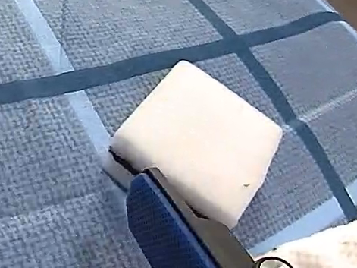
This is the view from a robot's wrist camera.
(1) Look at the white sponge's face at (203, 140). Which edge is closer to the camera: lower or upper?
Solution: the lower edge
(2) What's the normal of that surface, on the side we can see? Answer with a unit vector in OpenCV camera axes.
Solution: x=0.37, y=-0.56, z=-0.74
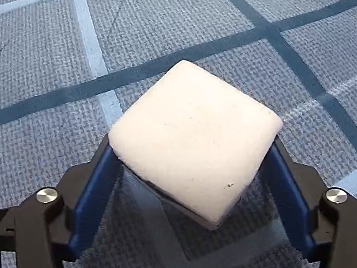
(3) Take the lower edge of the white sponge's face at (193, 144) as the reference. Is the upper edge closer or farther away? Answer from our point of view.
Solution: farther away
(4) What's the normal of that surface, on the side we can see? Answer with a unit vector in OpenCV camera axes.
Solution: x=-0.04, y=-0.43, z=-0.90
